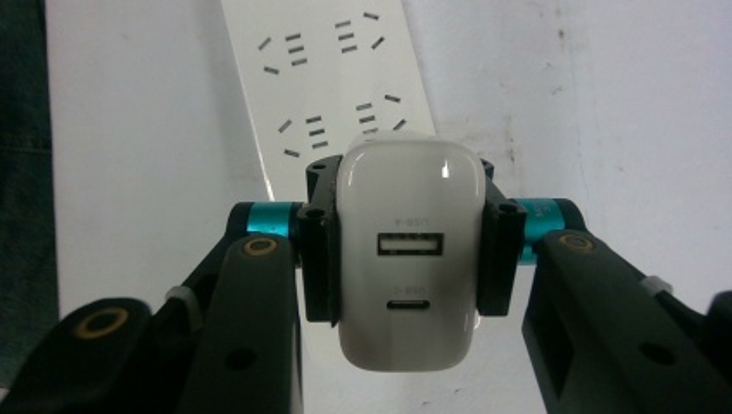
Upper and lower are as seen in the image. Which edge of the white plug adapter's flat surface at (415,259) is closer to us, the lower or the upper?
the upper edge

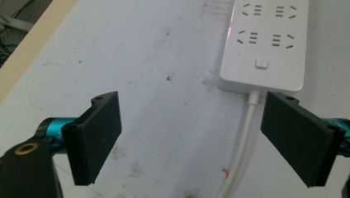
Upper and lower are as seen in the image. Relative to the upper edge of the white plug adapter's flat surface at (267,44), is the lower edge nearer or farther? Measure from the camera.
nearer

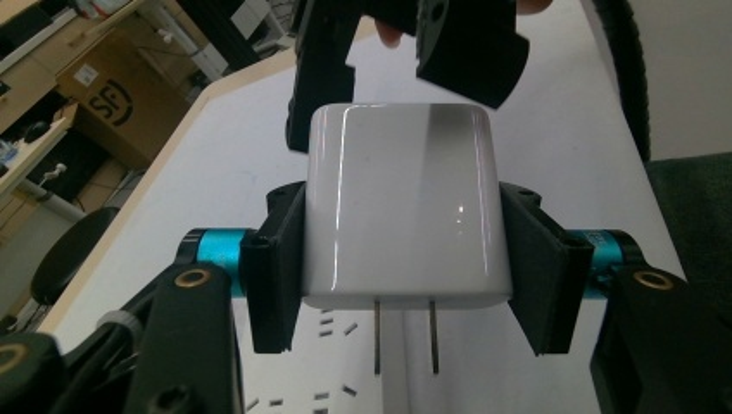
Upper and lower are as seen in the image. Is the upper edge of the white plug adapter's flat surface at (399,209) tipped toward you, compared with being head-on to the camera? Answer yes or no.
no

